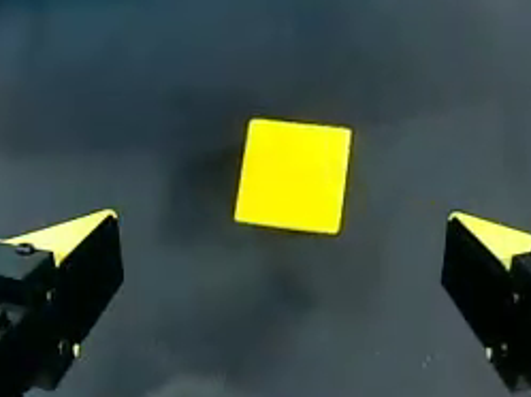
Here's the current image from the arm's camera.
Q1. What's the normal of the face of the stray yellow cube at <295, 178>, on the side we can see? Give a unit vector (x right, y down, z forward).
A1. x=-0.15, y=-0.07, z=-0.99

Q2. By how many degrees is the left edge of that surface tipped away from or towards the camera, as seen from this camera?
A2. Away by 5°

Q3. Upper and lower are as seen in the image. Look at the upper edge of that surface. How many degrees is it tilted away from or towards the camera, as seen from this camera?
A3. Away by 7°

